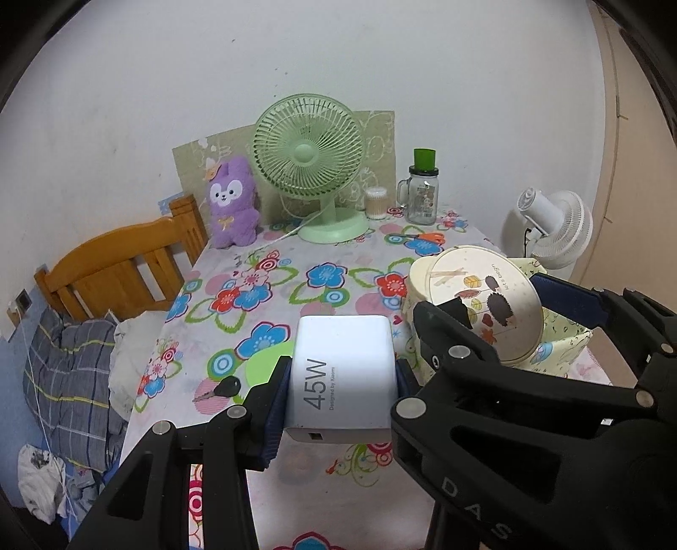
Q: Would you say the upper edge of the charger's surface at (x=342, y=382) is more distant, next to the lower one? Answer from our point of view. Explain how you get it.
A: Normal (right, down, forward): (-0.05, -0.72, -0.69)
Result: Yes
